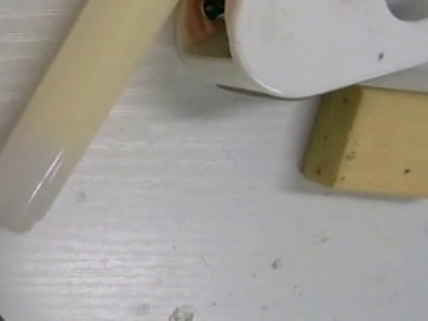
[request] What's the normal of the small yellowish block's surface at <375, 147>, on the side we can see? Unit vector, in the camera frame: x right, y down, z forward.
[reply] (0.38, 0.23, -0.89)
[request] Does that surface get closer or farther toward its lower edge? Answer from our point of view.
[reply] Farther
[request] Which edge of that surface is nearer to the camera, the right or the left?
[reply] The left edge
